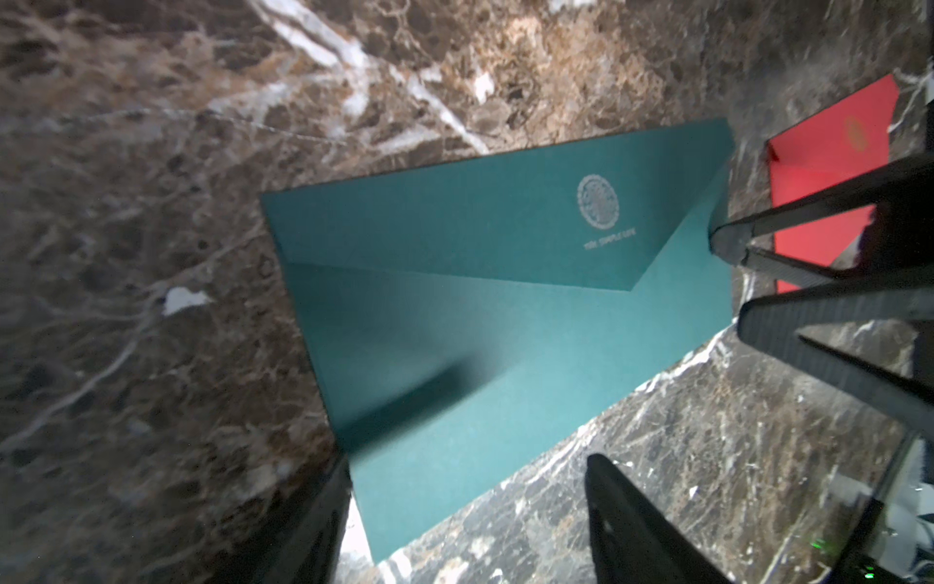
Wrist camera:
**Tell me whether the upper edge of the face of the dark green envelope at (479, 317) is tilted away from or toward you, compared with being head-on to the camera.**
Toward

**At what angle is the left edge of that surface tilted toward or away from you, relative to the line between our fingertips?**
27 degrees toward

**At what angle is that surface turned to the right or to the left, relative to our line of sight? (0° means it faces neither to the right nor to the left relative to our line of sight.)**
31 degrees right

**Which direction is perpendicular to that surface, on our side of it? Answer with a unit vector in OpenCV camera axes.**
[0.47, 0.13, -0.87]

